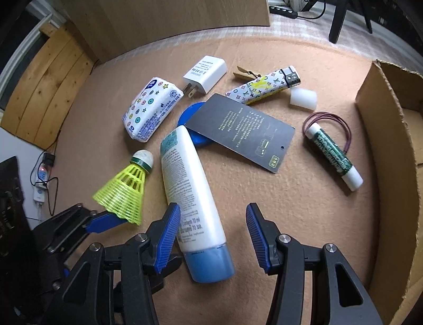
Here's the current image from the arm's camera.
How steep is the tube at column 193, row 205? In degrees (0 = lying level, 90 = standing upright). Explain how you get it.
Ends: lower column 218, row 281; upper column 172, row 127
Axis, upper to lower (right, down, forward): x=0.30, y=0.90, z=-0.32
Up: x=-0.32, y=-0.28, z=-0.90
Result: 3°

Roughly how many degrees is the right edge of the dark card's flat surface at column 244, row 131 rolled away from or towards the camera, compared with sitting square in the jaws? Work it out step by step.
Normal (right, down, forward): x=-0.15, y=-0.22, z=-0.96
Line between the fingertips: x=1.00, y=0.00, z=0.00
Result: 9° towards

